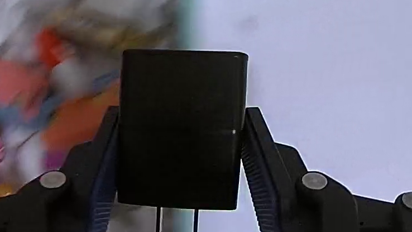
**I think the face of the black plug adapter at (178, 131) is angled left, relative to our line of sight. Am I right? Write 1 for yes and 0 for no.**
1

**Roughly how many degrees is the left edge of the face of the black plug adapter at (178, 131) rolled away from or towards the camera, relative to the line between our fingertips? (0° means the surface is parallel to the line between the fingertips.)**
Away from the camera by 9 degrees

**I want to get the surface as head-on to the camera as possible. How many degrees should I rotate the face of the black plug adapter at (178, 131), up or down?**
Turn it up by 5 degrees

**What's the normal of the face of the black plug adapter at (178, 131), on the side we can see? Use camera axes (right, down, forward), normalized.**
(-0.08, 0.04, -1.00)

